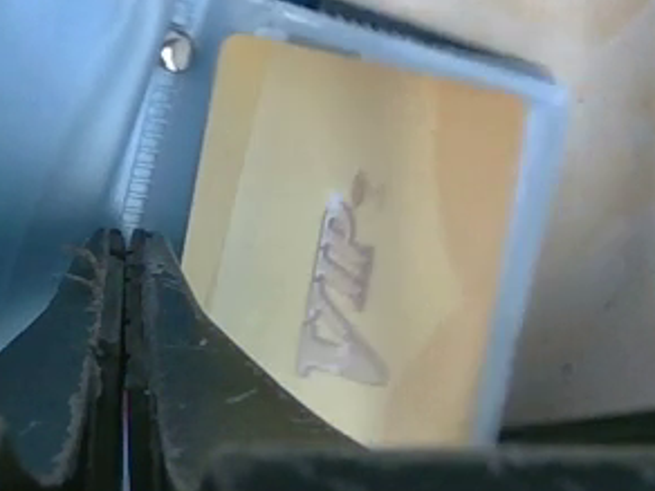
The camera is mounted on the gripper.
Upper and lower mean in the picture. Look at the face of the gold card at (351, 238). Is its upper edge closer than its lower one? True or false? true
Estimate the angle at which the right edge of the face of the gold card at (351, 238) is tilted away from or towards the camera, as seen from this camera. 31 degrees away from the camera
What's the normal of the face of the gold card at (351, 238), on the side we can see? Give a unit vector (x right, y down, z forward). [0.49, 0.20, -0.85]
